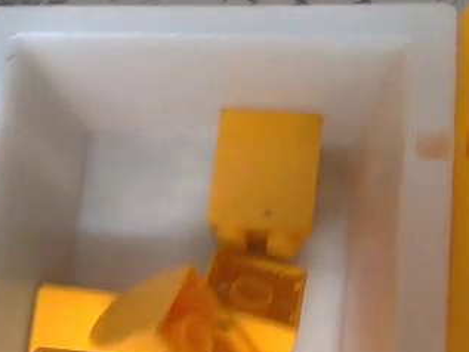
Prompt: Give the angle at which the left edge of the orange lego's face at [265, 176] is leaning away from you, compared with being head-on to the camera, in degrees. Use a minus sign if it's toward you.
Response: 0

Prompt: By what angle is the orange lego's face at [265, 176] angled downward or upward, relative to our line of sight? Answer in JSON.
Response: {"direction": "up", "degrees": 14}

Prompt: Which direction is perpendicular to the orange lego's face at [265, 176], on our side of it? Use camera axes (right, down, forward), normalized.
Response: [-0.05, -0.25, -0.97]

